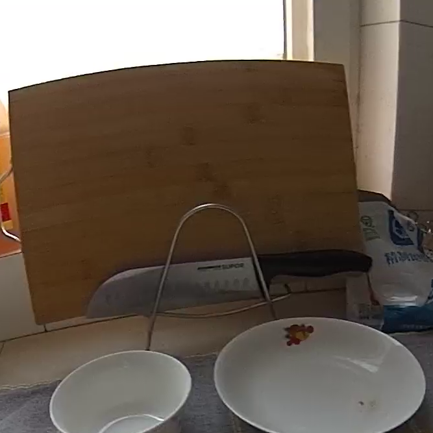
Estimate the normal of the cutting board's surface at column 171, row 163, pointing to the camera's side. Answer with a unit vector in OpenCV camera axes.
(0.18, -0.05, -0.98)
